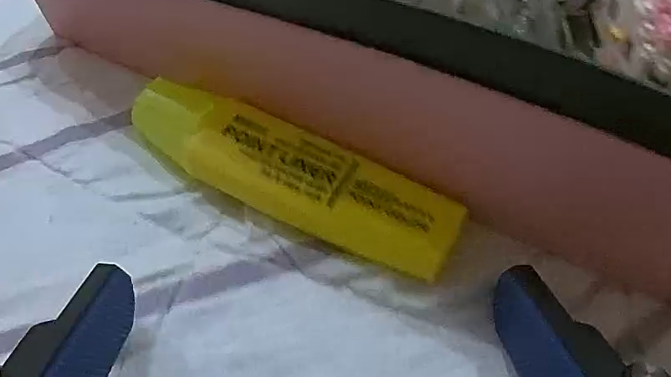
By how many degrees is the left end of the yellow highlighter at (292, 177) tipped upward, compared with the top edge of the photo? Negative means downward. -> 25
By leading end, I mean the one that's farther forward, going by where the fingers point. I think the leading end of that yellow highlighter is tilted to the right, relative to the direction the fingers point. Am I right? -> no
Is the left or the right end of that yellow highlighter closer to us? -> the right end
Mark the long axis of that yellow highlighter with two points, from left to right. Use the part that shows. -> (136, 100) and (451, 250)
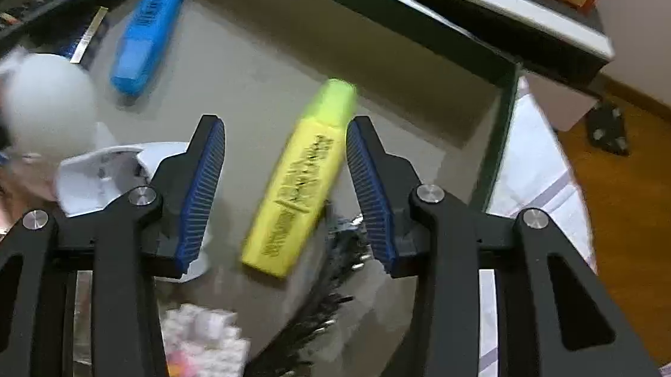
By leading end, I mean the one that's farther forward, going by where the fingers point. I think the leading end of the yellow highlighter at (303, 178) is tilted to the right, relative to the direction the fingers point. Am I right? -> yes
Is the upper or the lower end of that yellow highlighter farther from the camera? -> the upper end
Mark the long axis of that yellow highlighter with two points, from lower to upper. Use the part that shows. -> (262, 273) and (340, 79)
